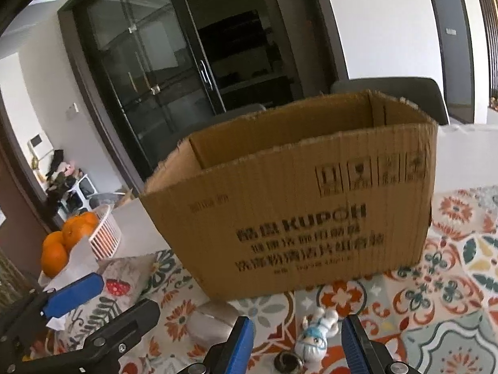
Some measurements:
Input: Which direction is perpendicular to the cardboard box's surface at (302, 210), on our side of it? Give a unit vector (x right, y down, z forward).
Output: (-0.09, 0.50, -0.86)
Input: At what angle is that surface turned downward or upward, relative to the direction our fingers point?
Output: Down by 32 degrees
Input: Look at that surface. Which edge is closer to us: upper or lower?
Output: Upper
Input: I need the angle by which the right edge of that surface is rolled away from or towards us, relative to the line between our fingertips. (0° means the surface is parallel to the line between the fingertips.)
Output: Away by 3 degrees
